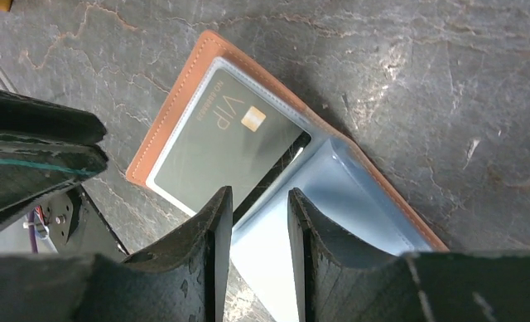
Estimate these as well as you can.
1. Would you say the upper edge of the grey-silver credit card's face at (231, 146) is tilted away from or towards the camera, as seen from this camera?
Towards.
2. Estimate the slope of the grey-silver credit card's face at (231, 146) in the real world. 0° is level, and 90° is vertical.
27°.
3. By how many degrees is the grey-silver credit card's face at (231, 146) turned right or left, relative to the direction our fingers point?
17° left.
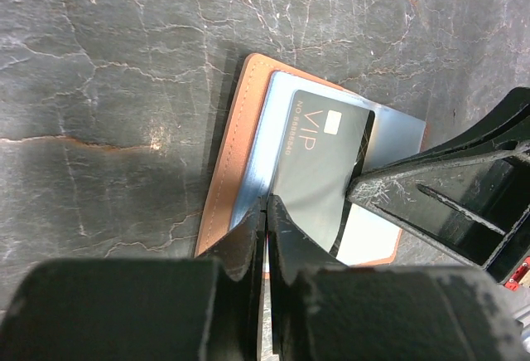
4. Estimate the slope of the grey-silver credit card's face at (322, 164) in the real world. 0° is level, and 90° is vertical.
5°.
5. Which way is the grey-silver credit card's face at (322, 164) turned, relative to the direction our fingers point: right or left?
Right.
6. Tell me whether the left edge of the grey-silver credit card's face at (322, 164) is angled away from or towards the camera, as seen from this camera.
Towards.
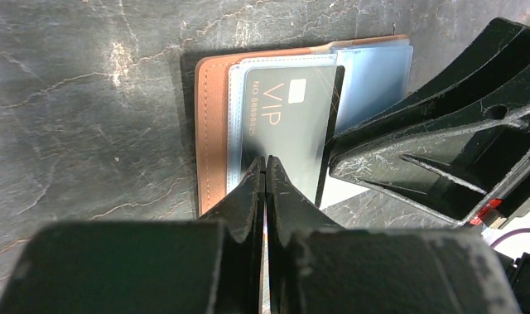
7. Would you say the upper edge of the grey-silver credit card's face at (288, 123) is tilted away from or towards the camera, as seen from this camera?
Towards.
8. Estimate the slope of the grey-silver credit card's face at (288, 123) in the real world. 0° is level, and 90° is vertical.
9°.
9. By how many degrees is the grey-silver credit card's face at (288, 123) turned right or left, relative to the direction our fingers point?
34° right.
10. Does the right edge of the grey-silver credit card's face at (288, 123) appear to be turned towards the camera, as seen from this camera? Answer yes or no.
No.
